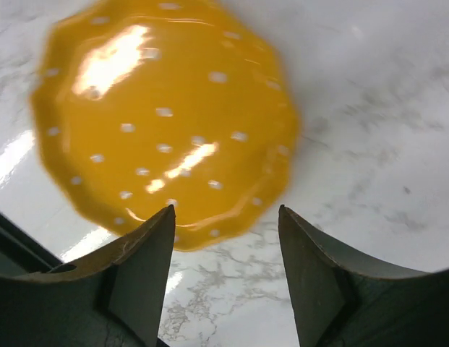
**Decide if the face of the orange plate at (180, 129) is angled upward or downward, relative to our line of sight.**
down

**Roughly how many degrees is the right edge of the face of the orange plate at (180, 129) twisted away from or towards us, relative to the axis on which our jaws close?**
towards by 2 degrees

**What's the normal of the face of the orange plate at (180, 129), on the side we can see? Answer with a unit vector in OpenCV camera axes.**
[-0.05, 0.40, -0.92]

